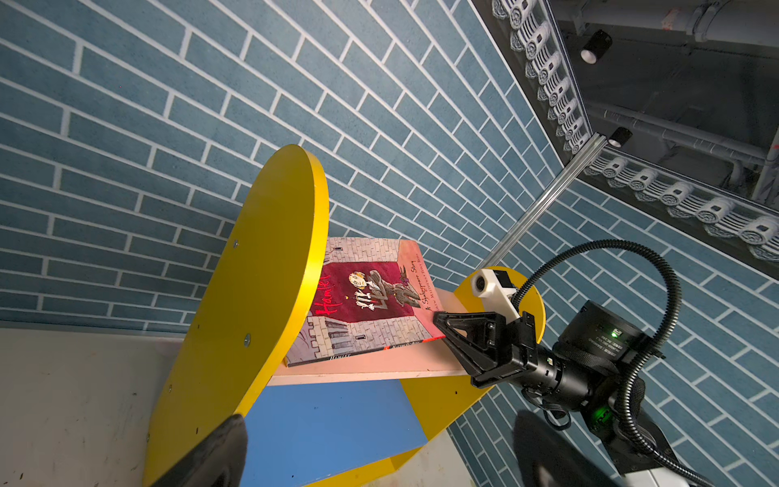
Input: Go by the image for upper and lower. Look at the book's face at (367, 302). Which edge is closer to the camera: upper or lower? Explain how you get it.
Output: Normal (right, down, forward): (0.41, -0.58, -0.71)
Result: The lower edge
